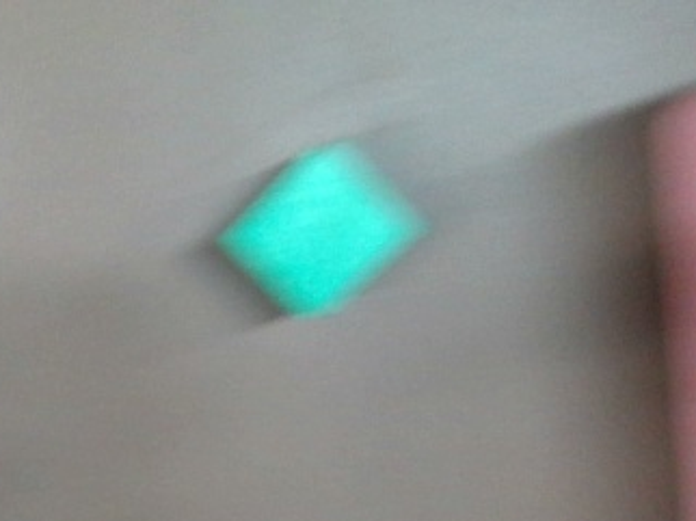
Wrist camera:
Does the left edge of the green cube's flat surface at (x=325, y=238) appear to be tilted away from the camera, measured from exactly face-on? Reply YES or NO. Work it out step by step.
Normal (right, down, forward): x=0.18, y=0.04, z=-0.98
Result: NO
